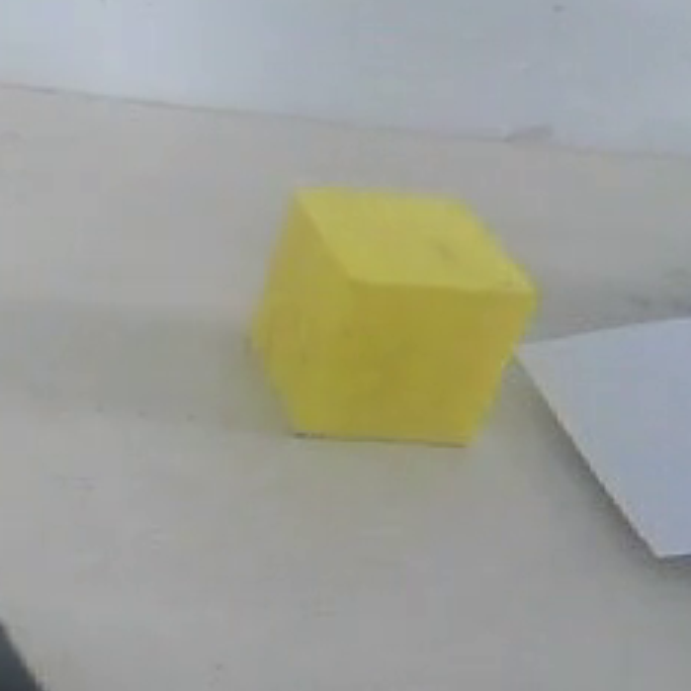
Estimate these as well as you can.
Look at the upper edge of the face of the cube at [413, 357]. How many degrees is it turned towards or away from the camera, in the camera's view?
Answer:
38 degrees towards the camera
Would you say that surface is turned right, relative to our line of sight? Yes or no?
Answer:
Yes
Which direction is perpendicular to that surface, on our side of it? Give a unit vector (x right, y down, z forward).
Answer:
x=0.26, y=0.58, z=-0.77
